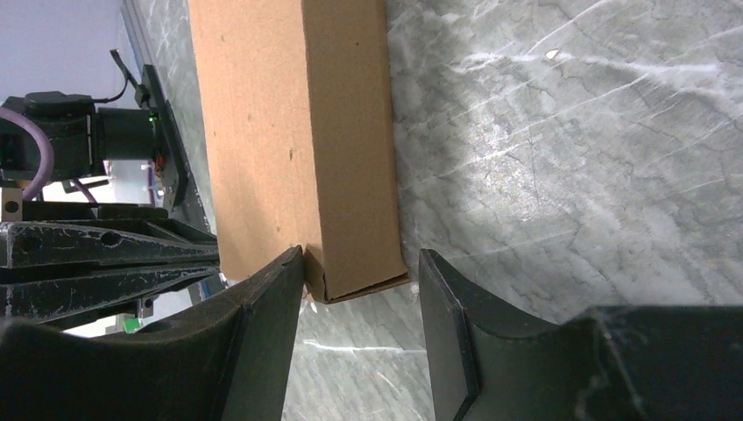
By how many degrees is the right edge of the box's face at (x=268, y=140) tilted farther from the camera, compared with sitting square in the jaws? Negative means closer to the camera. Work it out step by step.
Normal (right, down, forward): x=-0.71, y=0.09, z=-0.70
Line between the fingertips: x=1.00, y=0.00, z=-0.02
Result: -44
